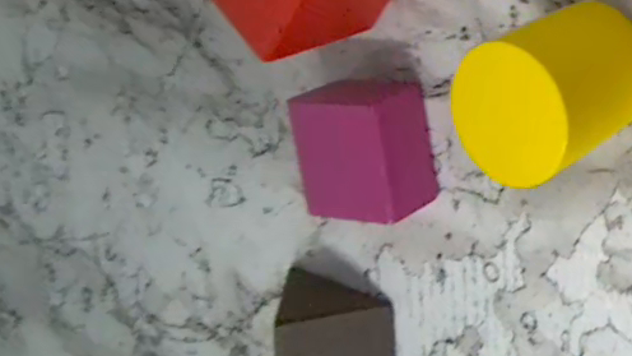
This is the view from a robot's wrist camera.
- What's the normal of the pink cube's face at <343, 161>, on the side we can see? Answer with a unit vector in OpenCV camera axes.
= (-0.74, 0.34, -0.58)
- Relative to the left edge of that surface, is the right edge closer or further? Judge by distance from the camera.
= Closer.
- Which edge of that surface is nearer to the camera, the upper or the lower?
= The upper edge.
